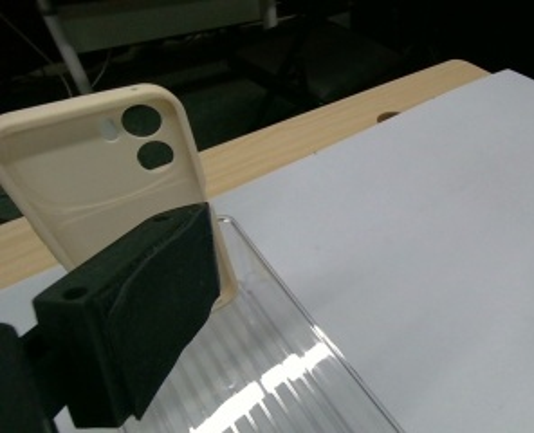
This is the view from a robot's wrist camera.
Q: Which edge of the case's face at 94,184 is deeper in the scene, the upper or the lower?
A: lower
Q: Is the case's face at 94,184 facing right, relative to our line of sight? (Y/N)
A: Y
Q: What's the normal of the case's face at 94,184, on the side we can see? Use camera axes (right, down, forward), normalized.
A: x=0.50, y=0.47, z=-0.73
